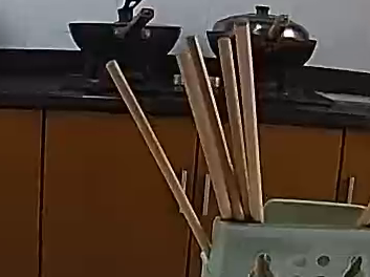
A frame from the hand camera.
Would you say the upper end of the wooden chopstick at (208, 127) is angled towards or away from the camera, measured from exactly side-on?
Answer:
towards
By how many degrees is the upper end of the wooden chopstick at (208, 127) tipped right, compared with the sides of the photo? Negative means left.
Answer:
-15
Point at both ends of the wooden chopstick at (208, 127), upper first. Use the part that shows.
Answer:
(182, 37) and (232, 218)
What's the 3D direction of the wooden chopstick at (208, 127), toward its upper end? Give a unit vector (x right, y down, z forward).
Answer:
(-0.24, -0.82, -0.52)
